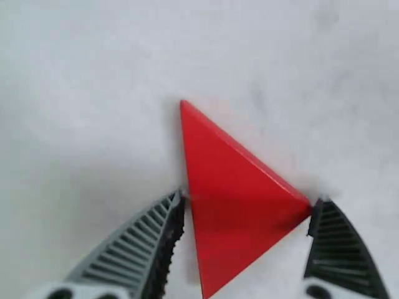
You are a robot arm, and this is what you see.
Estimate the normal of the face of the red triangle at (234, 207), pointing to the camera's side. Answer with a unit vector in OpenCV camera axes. [-0.11, 0.41, -0.91]
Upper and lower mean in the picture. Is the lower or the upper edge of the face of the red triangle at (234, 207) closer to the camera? upper
